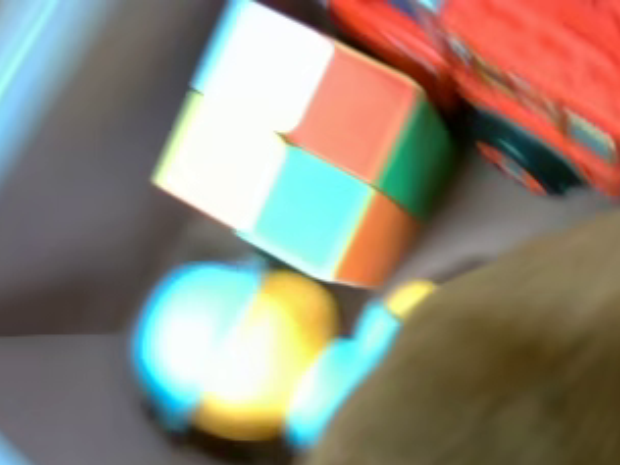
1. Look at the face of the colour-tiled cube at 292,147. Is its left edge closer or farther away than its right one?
farther away
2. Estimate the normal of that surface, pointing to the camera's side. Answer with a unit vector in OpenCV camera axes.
x=-0.36, y=-0.07, z=-0.93
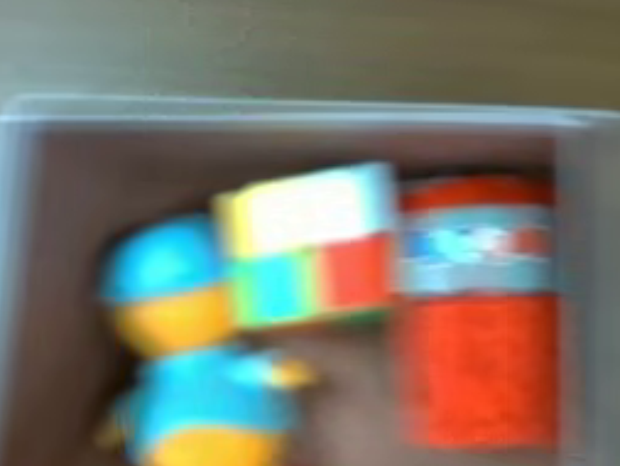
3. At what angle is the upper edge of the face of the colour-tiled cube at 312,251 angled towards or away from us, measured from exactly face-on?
7 degrees away
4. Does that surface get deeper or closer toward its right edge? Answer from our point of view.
closer
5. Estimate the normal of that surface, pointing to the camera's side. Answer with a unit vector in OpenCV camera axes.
x=-0.25, y=-0.13, z=-0.96
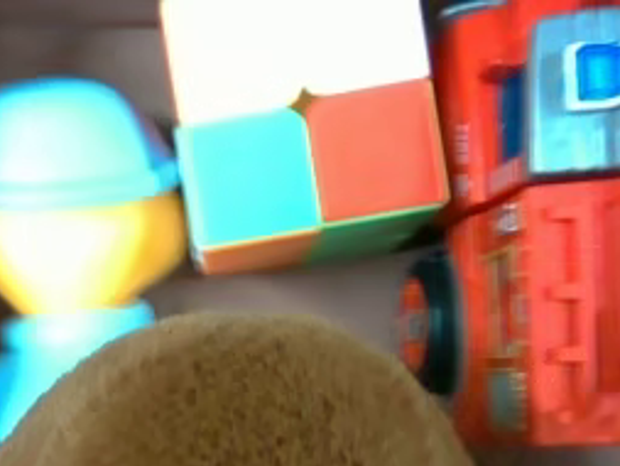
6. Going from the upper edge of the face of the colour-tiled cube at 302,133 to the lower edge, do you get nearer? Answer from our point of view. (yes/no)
yes
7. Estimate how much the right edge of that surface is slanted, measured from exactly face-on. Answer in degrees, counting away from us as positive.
4
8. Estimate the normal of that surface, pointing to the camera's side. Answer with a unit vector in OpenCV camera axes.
x=0.07, y=-0.12, z=-0.99
